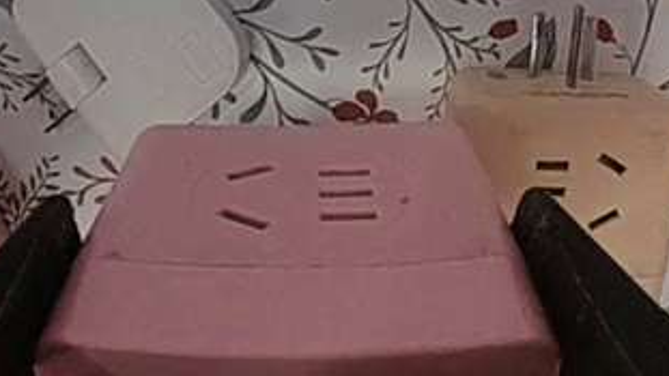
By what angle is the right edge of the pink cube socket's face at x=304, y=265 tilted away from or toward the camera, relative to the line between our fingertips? 0 degrees
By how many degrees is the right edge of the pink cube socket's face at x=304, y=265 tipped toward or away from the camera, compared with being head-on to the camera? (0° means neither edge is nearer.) Toward by 1 degree
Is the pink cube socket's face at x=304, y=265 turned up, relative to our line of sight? Yes
